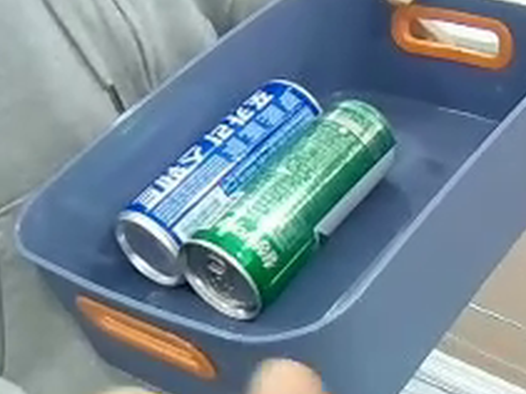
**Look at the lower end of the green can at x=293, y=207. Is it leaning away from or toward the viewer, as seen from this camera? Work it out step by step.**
Ends: lower x=206, y=301; upper x=384, y=116
Axis, upper to lower (right, down, forward): x=-0.61, y=0.63, z=-0.48
Result: Toward

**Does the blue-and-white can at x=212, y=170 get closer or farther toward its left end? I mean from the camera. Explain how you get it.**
Ends: left x=125, y=258; right x=303, y=86
Axis, right to left (right, down, forward): x=-0.60, y=0.62, z=-0.50
Result: Closer

